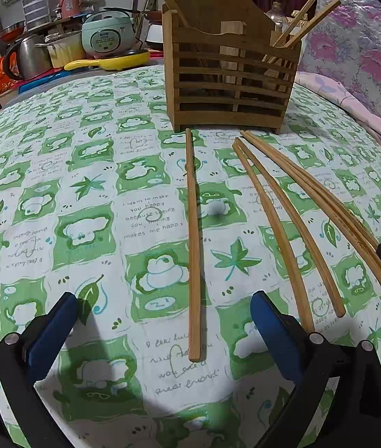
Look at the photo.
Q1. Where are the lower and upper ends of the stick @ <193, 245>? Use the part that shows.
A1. <193, 362> and <187, 128>

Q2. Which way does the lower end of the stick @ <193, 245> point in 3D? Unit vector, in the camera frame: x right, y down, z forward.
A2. (0.02, 0.81, -0.59)

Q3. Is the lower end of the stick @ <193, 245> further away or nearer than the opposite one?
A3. nearer

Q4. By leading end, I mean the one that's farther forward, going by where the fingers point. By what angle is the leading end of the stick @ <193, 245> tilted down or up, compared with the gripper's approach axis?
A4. 41° up

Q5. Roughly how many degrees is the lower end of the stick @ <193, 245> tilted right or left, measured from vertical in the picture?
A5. 2° right

